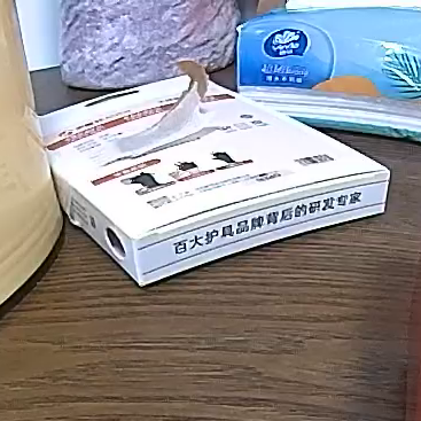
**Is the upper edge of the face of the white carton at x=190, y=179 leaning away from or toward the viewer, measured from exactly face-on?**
away from the viewer

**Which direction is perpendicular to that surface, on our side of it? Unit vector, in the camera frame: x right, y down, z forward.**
x=-0.07, y=-0.87, z=-0.50

